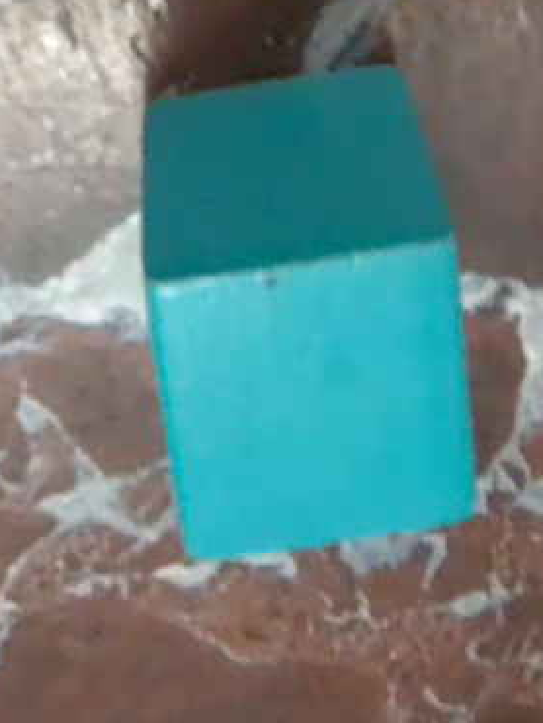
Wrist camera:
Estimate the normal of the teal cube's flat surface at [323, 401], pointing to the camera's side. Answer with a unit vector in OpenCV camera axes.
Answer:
[0.07, 0.66, -0.75]
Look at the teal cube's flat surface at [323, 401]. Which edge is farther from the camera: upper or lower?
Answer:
Lower.
